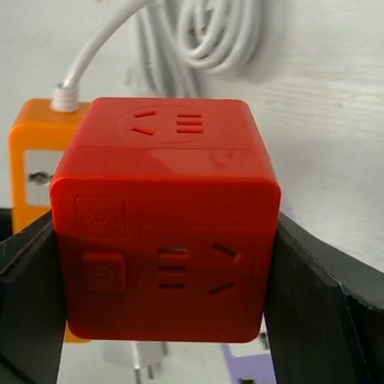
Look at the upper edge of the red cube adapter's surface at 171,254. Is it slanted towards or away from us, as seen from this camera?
towards us

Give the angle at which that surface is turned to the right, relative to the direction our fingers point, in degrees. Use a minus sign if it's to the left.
-2

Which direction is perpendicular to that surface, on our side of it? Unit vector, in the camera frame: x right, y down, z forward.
[0.01, 0.48, -0.88]

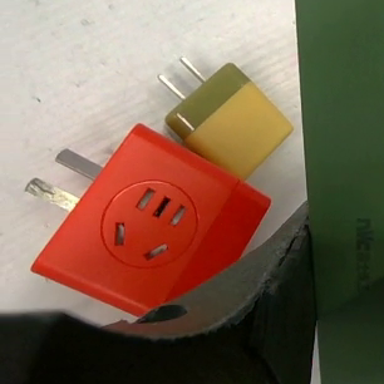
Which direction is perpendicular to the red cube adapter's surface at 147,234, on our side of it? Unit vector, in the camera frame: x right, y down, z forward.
[0.05, -0.02, -1.00]

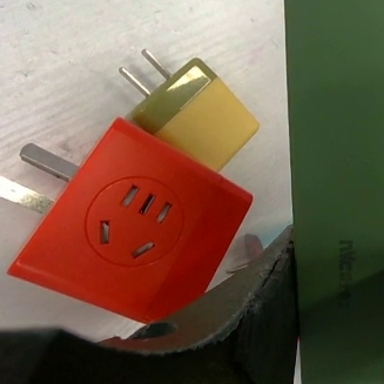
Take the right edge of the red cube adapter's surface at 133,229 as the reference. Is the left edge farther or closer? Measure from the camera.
closer

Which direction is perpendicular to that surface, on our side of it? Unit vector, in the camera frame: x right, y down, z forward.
[0.25, -0.02, -0.97]

